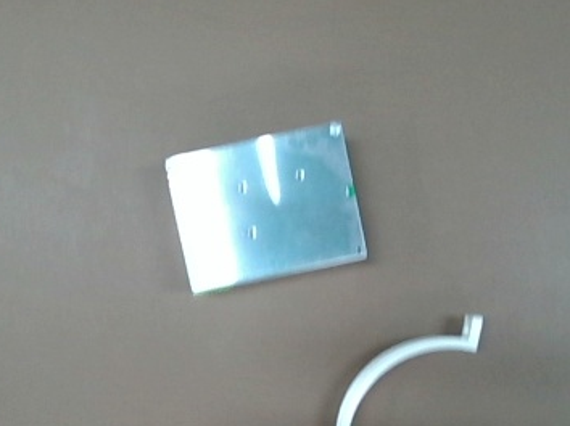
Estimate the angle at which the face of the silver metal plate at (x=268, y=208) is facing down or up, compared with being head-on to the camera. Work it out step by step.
Normal (right, down, forward): x=0.03, y=-0.09, z=-1.00
Result: 6 degrees up

